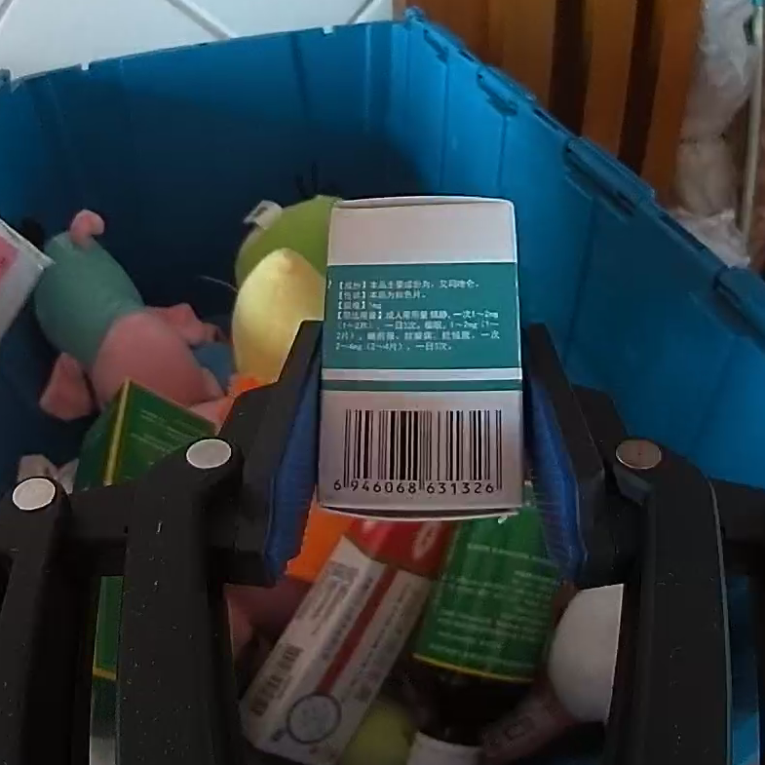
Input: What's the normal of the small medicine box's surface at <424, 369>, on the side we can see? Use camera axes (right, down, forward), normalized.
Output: [-0.17, -0.24, -0.96]
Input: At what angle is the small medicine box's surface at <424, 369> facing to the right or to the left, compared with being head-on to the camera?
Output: Left by 6°
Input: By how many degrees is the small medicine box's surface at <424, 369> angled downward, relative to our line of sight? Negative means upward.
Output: -15
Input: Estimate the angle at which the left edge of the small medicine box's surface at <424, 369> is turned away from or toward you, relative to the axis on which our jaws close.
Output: Away by 6°
